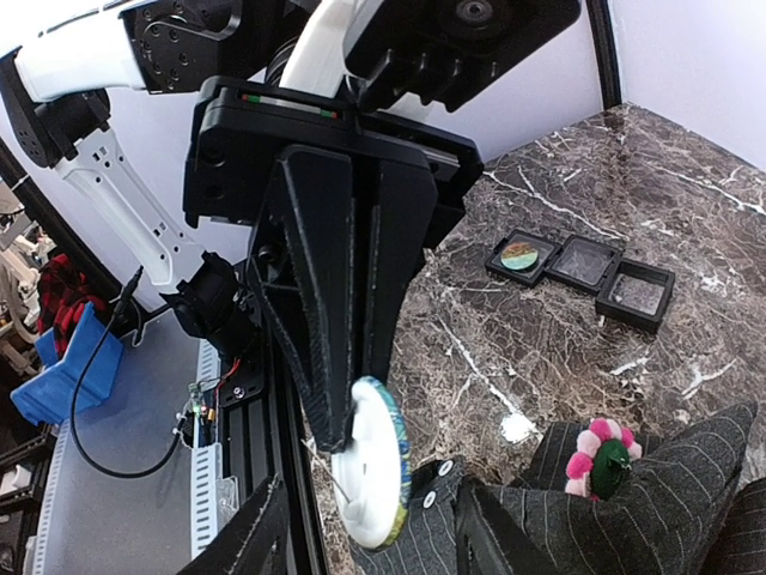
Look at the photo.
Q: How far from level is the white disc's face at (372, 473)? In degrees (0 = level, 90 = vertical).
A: 44 degrees
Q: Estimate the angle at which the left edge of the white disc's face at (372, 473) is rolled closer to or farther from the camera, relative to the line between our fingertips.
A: 60 degrees farther
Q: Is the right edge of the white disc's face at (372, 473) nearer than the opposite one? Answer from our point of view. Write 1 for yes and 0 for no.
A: 1
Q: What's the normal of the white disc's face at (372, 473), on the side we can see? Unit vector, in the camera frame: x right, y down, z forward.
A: (-0.85, -0.13, -0.51)
